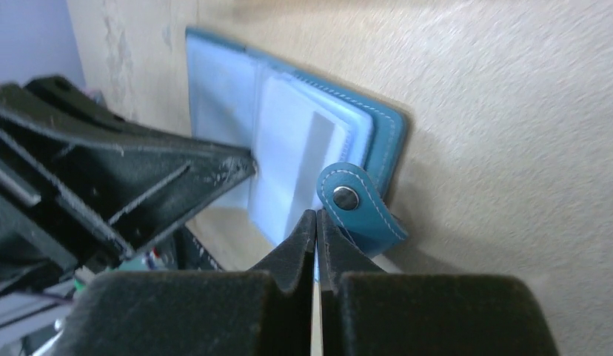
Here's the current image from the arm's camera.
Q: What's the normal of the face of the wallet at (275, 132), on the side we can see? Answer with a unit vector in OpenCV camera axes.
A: x=-0.74, y=0.23, z=-0.63
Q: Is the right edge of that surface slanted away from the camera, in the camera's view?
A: No
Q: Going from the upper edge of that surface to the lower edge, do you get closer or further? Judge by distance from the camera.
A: Further
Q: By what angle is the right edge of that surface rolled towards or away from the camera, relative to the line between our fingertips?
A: Towards the camera by 46°
